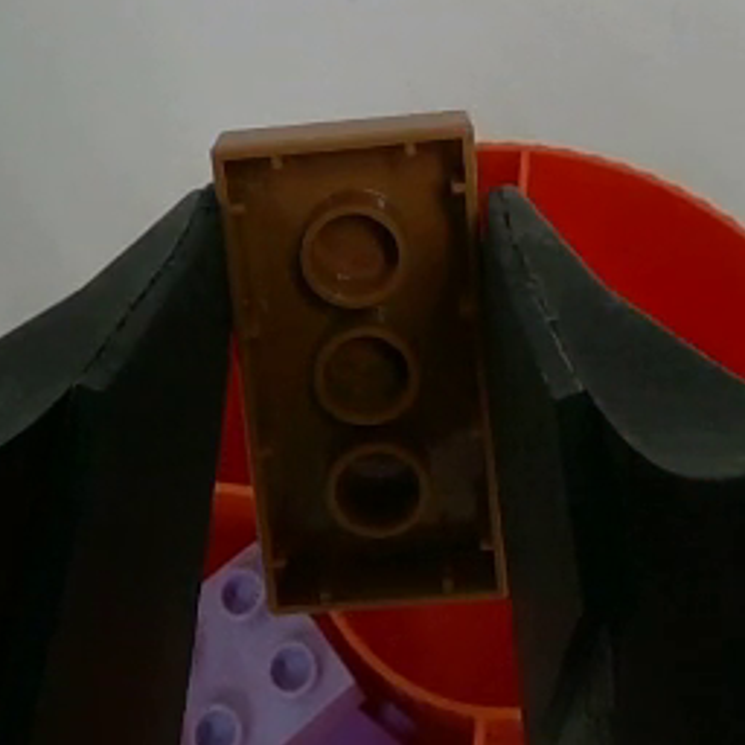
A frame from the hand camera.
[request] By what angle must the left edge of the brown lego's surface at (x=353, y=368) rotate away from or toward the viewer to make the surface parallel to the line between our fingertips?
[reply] Turn it 3 degrees away from the viewer
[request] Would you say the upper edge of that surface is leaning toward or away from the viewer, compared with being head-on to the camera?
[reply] Toward the viewer
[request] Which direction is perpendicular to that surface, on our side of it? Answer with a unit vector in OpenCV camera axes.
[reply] (0.02, 0.38, -0.92)
